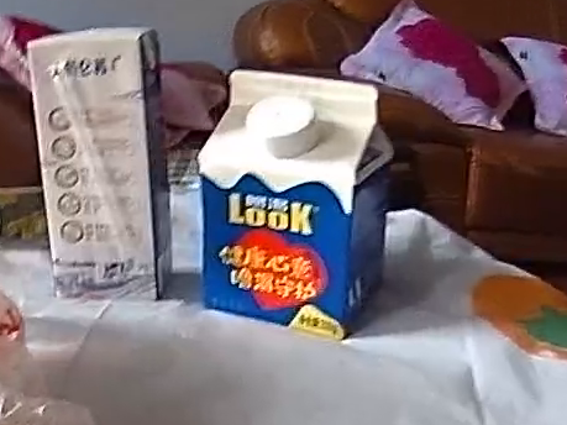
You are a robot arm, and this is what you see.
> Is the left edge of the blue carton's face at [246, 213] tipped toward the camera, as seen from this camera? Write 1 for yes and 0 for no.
0
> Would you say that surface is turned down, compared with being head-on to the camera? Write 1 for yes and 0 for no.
1
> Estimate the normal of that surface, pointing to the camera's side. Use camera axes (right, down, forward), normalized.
x=-0.35, y=0.24, z=-0.91
